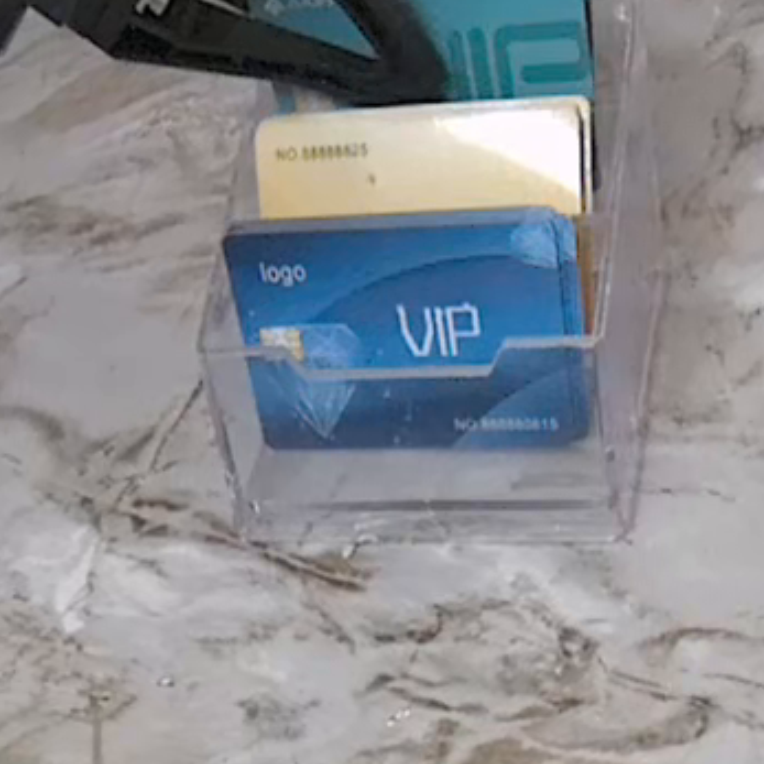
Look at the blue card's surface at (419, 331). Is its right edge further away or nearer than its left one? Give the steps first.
Normal (right, down, forward): x=-0.34, y=0.35, z=-0.87
Result: nearer

